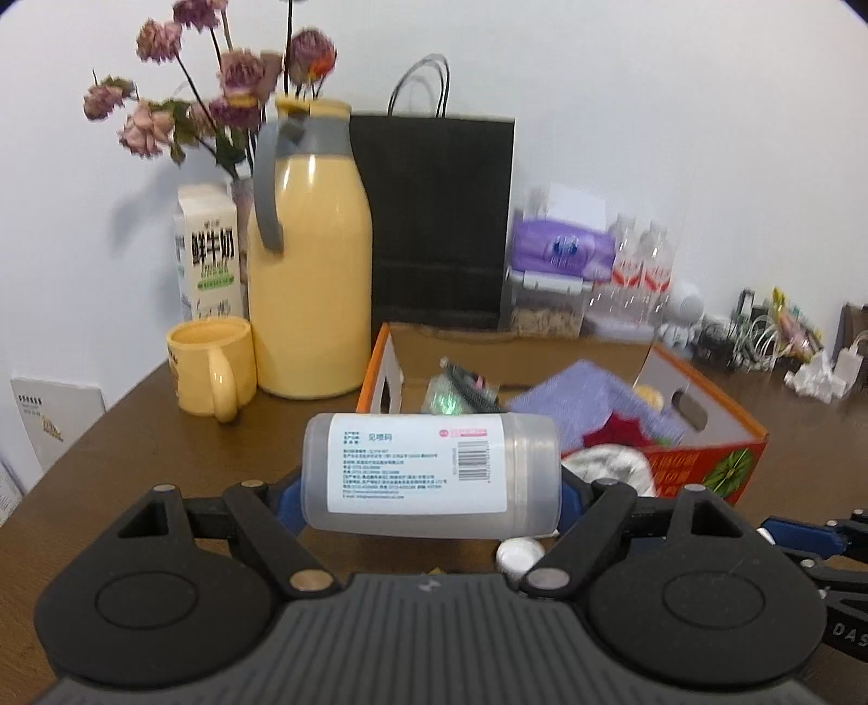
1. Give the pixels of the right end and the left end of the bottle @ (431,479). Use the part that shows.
(560,475) and (301,474)
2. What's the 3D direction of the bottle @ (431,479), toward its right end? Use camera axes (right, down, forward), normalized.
[1.00, 0.00, 0.00]
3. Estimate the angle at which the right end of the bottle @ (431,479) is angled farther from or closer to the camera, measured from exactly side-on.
1° closer to the camera.
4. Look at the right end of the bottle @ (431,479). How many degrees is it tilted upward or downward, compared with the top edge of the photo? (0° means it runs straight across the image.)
0°.
